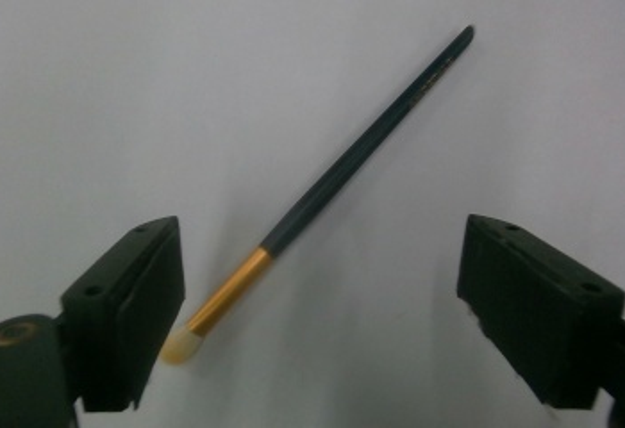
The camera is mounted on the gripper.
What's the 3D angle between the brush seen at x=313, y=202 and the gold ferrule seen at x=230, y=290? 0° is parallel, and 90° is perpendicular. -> 4°
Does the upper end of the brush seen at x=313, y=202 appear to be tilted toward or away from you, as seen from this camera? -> Away from me
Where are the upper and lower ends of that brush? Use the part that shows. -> x=474, y=29 and x=165, y=361
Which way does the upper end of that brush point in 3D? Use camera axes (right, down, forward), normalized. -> [0.67, -0.73, 0.12]
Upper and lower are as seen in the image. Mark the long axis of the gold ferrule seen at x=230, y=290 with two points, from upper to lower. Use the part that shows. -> x=266, y=251 and x=192, y=331
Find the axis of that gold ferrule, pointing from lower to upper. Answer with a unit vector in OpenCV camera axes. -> [0.68, -0.74, 0.05]
